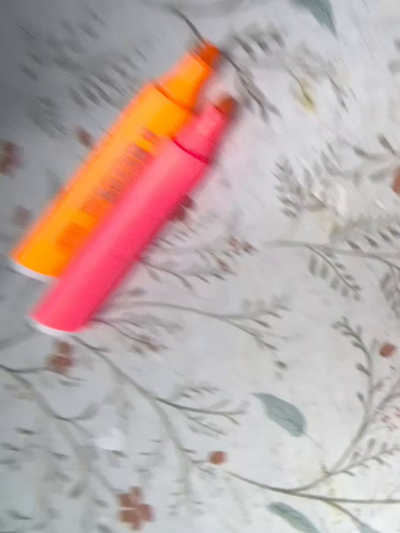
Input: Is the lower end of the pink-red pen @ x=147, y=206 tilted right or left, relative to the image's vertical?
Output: Left.
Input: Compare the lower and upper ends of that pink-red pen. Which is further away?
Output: The lower end.
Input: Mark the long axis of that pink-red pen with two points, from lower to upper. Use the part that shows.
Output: x=49, y=332 and x=232, y=98
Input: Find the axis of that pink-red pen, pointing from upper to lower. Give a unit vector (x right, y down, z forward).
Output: [-0.51, 0.74, 0.45]
